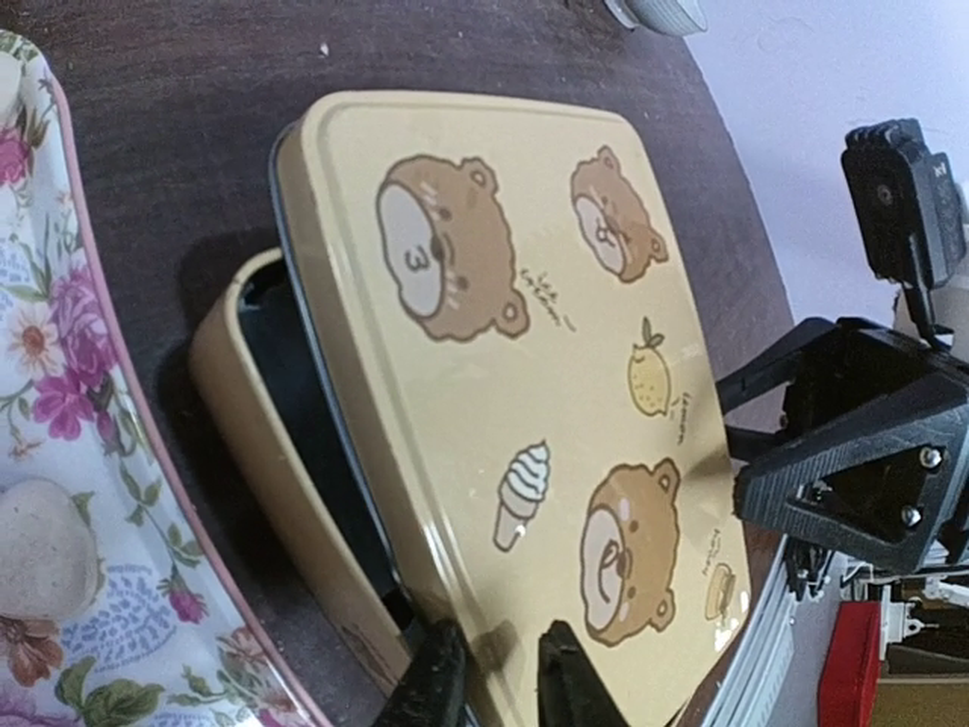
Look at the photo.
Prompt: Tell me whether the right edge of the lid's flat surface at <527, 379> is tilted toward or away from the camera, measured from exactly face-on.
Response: away

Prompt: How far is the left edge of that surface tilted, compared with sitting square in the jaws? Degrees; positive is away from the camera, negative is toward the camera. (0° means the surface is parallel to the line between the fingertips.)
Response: -41

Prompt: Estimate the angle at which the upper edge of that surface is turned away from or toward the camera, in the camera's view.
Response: 7° away

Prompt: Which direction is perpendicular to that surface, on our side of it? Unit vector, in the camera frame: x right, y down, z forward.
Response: [0.63, -0.12, -0.77]

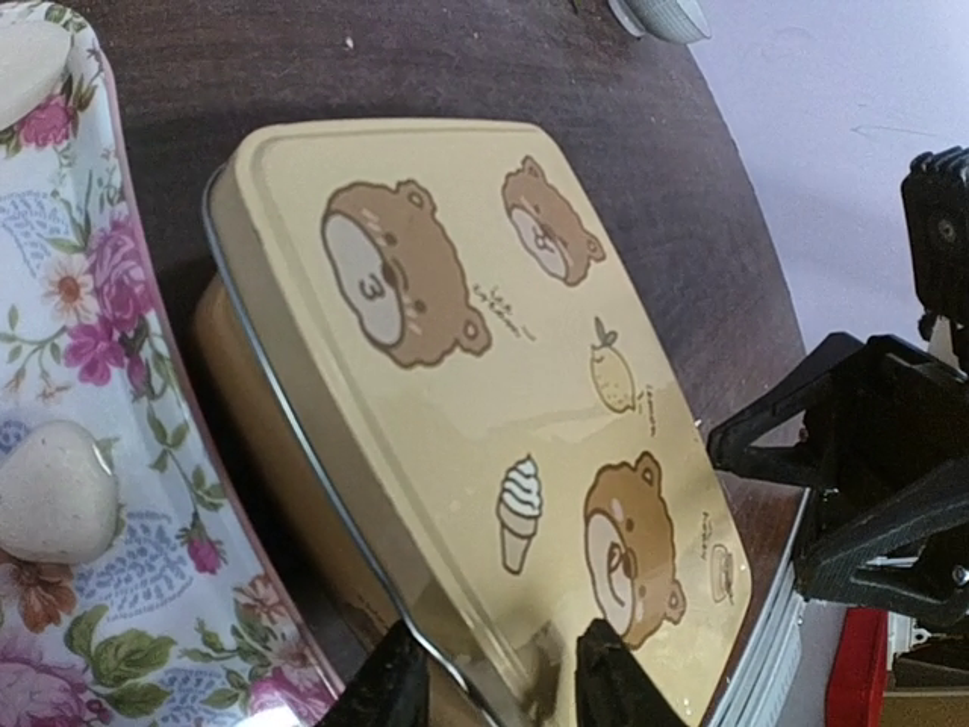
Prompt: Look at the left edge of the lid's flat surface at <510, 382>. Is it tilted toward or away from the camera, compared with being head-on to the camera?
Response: toward

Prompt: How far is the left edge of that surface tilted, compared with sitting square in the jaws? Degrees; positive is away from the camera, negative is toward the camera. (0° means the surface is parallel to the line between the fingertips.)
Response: -42

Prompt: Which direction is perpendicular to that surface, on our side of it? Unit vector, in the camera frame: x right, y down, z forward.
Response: [0.65, -0.26, -0.71]

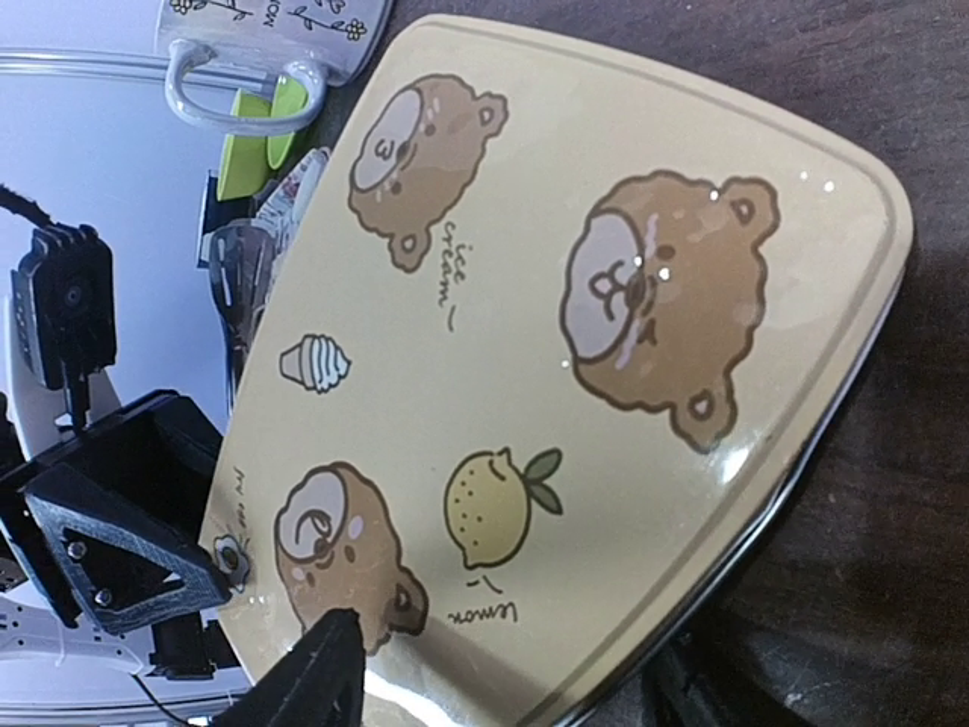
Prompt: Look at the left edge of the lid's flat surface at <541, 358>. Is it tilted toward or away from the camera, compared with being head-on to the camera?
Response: away

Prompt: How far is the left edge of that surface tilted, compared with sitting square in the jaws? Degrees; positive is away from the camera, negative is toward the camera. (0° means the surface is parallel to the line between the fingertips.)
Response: 33

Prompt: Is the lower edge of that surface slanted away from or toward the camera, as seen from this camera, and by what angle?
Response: 4° toward

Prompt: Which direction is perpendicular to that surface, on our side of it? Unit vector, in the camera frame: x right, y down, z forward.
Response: [-0.56, -0.05, -0.82]

